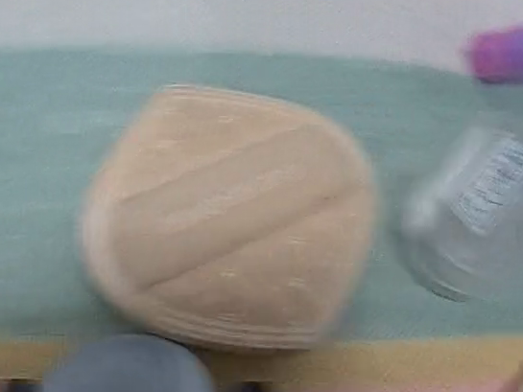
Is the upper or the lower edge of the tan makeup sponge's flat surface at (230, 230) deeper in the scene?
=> The upper edge.
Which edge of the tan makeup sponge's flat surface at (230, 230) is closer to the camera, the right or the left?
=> The left edge.
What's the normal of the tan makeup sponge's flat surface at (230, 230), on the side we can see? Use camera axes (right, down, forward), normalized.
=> [0.21, -0.41, -0.89]
